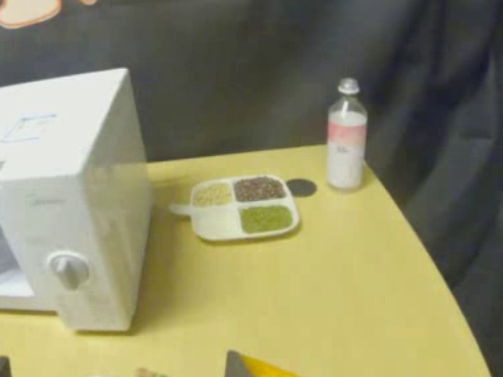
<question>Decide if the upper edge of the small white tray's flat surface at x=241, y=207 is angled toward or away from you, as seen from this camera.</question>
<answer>Away from me</answer>
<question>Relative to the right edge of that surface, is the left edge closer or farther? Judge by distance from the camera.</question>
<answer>Farther</answer>
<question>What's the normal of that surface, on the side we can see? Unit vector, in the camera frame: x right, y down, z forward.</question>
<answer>[-0.10, -0.77, -0.63]</answer>
